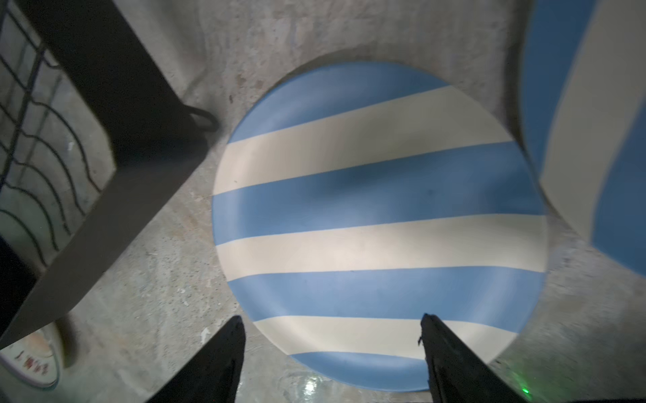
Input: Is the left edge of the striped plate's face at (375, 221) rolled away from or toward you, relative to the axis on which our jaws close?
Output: away
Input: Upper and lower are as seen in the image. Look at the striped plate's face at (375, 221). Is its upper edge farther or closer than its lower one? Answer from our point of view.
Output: closer
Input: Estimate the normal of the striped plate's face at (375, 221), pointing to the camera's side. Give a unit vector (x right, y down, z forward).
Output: x=-0.29, y=0.28, z=-0.92
